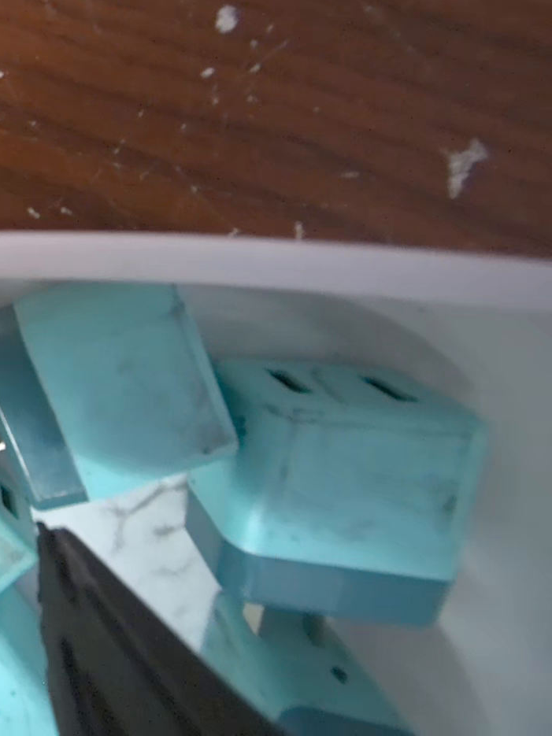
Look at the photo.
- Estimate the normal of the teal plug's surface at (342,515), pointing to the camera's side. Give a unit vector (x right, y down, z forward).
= [0.45, 0.31, -0.84]
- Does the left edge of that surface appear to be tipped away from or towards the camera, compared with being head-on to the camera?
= Towards.
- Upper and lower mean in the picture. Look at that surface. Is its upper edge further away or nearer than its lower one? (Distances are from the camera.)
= Nearer.
